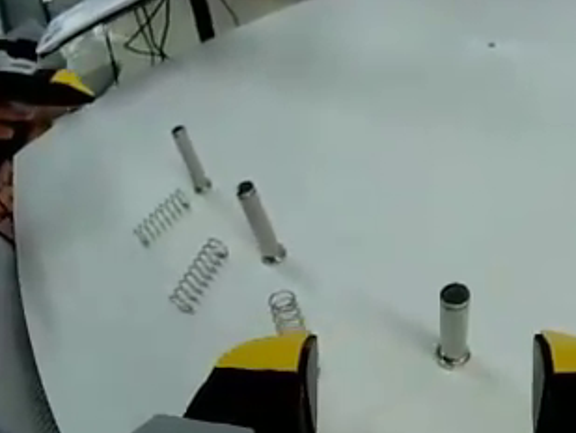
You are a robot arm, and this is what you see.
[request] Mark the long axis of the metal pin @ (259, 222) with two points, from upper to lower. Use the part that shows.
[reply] (242, 182) and (277, 262)
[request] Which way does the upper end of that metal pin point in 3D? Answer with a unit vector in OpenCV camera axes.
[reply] [-0.26, -0.71, -0.66]
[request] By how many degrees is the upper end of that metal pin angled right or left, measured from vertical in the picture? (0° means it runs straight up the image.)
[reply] Left by 24 deg.
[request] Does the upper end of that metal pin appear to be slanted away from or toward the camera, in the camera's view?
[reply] Toward the camera.
